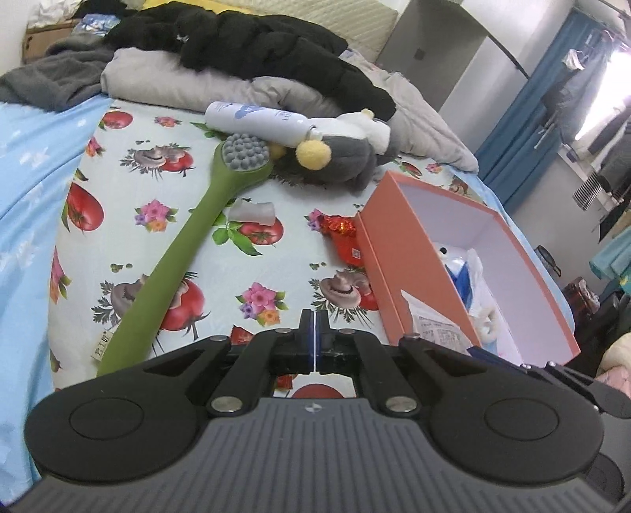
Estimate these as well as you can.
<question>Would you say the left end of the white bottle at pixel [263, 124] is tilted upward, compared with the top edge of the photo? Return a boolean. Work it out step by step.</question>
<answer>Ends: left [205, 113]; right [321, 137]
Result: True</answer>
